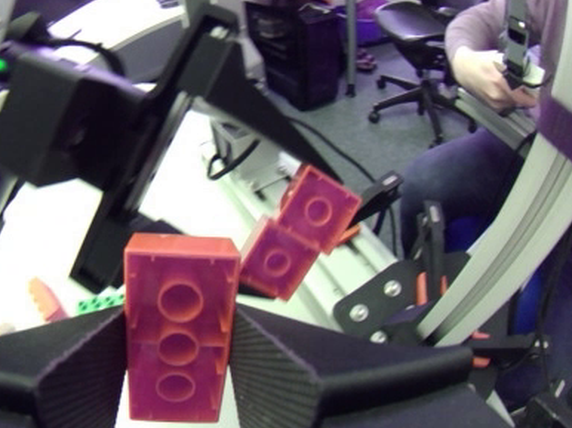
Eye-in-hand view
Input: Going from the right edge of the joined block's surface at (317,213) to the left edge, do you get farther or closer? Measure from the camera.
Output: closer
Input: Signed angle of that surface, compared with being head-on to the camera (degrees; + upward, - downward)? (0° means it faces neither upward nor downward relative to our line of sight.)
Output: -10
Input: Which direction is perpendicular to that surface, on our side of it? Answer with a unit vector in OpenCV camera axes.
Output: x=0.18, y=0.17, z=-0.97
